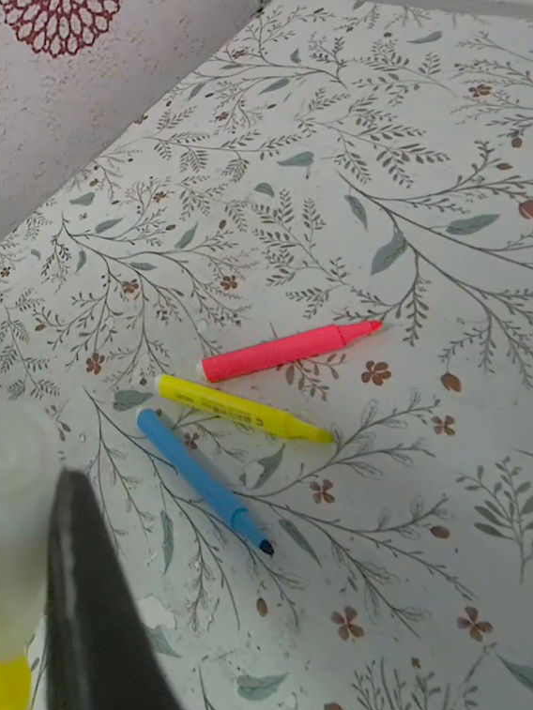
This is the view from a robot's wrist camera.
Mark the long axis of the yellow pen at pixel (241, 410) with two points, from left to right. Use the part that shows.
(158, 383) and (334, 441)
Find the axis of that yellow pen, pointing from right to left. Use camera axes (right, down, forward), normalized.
x=-0.90, y=-0.18, z=0.40
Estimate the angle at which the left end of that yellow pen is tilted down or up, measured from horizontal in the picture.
18 deg up.
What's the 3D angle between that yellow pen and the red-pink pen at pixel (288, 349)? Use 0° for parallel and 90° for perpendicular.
32 deg.
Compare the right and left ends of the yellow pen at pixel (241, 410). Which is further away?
Left.
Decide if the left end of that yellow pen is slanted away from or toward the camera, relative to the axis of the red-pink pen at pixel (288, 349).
Away.
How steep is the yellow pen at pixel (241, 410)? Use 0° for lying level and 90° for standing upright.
2 deg.
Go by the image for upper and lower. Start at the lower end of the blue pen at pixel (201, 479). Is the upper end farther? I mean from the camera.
Yep.
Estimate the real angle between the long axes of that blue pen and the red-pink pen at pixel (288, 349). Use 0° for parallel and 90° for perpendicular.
54 deg.
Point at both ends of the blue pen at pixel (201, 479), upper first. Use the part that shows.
(138, 413) and (272, 555)
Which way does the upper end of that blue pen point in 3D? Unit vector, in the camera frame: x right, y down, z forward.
x=-0.69, y=-0.46, z=0.55
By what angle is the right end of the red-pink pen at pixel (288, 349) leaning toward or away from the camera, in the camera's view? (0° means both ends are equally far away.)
5 deg toward.
